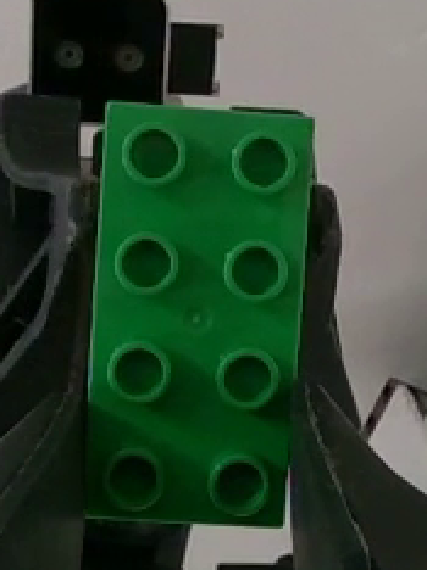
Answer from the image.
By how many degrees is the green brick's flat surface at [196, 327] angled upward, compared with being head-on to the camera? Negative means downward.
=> -5
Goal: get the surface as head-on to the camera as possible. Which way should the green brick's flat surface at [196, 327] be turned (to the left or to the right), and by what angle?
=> Turn it to the right by 2°.
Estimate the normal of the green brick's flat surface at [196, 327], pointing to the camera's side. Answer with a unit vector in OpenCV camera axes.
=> x=-0.02, y=0.04, z=-1.00
